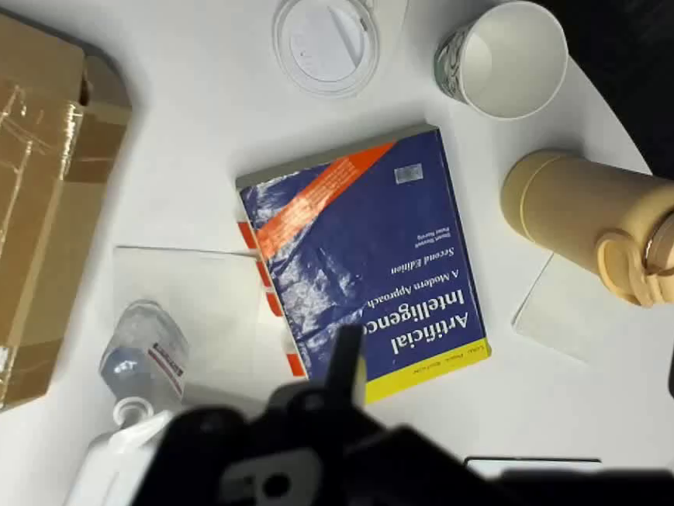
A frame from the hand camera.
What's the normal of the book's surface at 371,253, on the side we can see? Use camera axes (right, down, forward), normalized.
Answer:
[0.19, 0.26, -0.95]
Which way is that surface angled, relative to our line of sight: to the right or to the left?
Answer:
Right
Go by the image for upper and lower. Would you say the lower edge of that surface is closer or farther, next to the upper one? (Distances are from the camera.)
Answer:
Farther
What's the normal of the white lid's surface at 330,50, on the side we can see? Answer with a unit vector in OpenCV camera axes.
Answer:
[0.15, 0.26, -0.96]
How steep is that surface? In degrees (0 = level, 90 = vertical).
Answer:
1°
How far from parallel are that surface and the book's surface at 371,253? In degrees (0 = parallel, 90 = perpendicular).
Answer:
2°
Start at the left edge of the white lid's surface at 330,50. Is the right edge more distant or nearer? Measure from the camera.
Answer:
More distant
